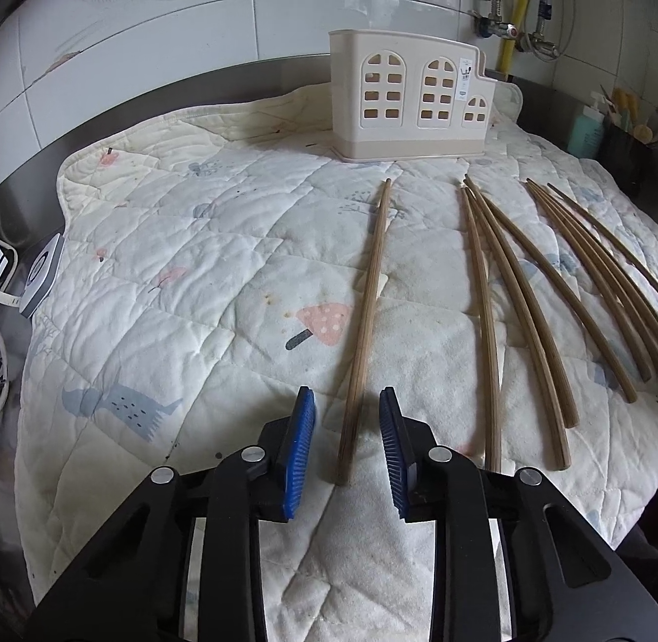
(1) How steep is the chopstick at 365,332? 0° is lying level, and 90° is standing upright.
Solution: 0 deg
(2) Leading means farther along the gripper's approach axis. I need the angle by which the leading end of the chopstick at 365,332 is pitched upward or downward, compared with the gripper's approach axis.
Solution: 37 deg up
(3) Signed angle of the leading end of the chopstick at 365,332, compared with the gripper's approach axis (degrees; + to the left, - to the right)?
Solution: -12
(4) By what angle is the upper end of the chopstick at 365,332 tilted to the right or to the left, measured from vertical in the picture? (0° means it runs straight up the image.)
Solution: 9 deg right
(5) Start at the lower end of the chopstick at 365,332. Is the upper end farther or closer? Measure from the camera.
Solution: Farther
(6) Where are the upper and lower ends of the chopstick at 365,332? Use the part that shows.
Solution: 386,178 and 339,485
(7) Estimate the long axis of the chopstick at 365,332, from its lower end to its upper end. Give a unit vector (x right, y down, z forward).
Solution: (0.19, -0.79, 0.59)
